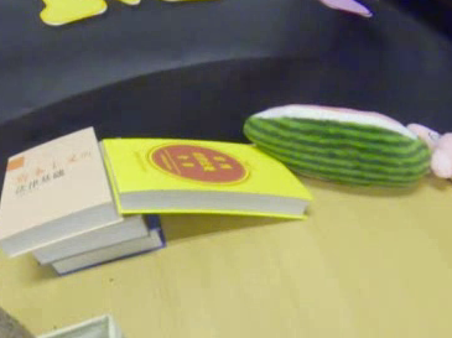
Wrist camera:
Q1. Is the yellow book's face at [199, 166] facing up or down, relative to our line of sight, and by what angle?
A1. Up by 63 deg

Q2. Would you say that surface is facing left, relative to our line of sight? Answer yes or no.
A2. No

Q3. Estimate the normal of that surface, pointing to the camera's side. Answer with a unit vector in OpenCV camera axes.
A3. [0.17, -0.88, -0.44]

